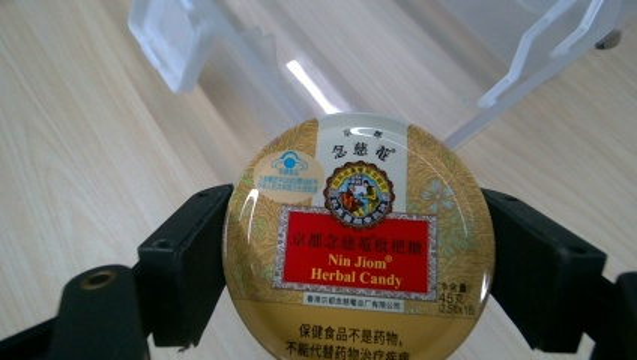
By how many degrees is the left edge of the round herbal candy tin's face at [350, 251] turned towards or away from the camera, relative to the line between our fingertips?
away from the camera by 3 degrees

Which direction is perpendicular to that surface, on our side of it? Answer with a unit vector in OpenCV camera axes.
(-0.05, -0.19, -0.98)

